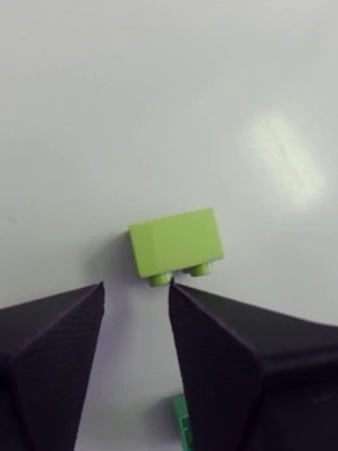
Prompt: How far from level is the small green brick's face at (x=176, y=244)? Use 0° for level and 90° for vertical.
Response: 3°

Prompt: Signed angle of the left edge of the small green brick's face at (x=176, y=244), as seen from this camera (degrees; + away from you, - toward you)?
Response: -7

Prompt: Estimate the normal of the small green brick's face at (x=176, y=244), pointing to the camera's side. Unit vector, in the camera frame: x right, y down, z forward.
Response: x=0.10, y=-0.05, z=-0.99

